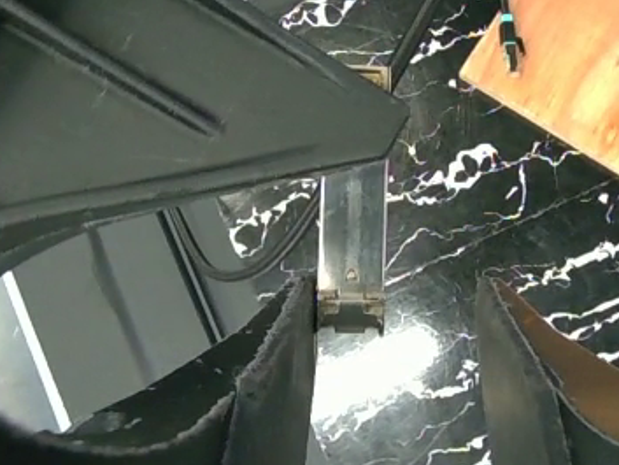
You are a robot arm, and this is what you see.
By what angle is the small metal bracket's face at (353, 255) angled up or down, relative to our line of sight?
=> Up by 1 deg
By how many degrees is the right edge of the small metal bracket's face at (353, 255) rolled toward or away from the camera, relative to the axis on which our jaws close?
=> Away by 6 deg
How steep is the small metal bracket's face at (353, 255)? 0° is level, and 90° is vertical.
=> 10 deg
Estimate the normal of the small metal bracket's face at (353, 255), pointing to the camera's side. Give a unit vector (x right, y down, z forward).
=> x=-0.04, y=-0.05, z=-1.00
